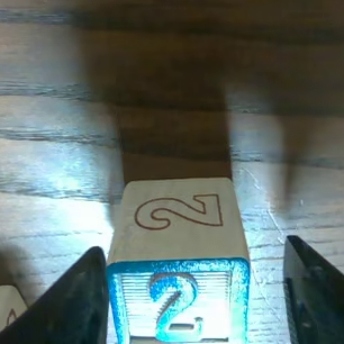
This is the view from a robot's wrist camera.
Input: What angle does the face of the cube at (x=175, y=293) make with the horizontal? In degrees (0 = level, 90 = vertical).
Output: 6°
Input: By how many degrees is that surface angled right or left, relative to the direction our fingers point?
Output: right by 1°
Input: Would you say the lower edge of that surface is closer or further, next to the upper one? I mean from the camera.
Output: further
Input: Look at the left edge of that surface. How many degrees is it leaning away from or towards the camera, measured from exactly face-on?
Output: 0°
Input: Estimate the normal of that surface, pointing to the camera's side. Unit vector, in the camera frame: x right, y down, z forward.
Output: (-0.02, 0.42, -0.91)
